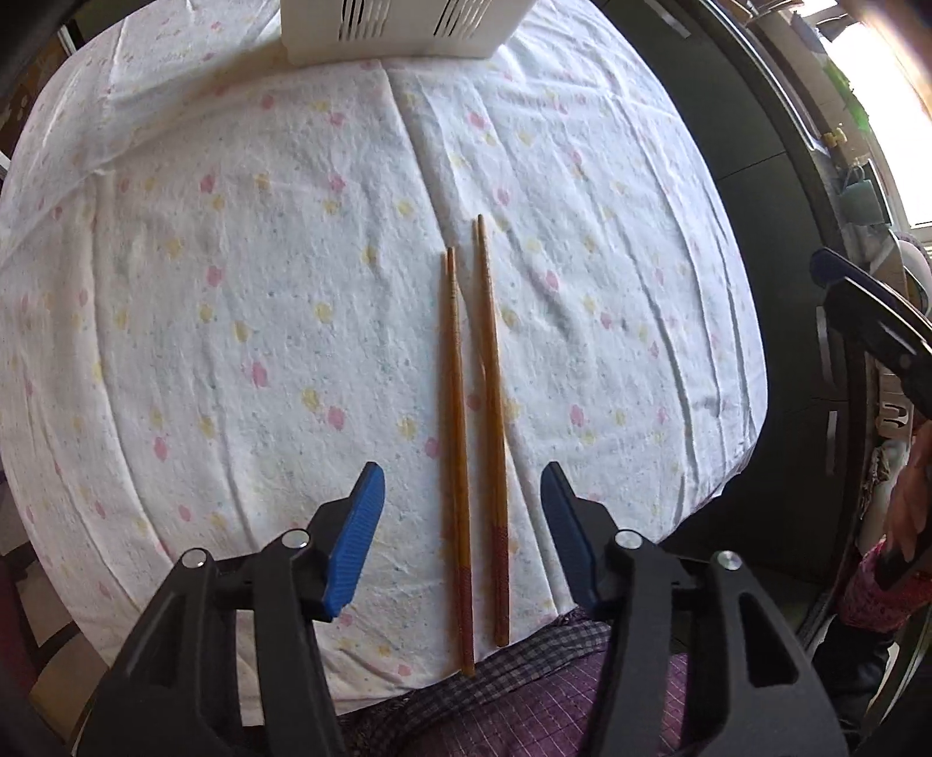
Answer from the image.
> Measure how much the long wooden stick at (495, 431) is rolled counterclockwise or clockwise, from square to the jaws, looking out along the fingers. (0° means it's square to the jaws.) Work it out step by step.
Ends: upper (481, 215); lower (502, 646)
Axis, lower to upper (right, down, forward): (-0.06, -1.00, -0.01)
Fingers: (-0.02, -0.25, 0.97)
Result: 4 degrees CCW
